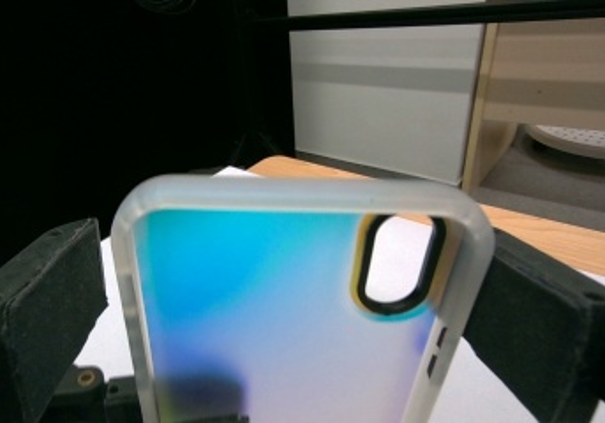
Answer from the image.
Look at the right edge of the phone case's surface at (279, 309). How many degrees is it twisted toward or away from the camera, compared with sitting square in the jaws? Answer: 0°
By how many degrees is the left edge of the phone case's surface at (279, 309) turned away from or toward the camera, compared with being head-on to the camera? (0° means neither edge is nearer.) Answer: toward by 8°
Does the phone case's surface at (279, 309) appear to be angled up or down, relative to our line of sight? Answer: down
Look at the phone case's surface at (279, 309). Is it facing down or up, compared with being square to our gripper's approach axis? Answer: down
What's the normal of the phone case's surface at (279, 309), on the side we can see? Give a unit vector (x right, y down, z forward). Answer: [0.17, 0.43, -0.89]
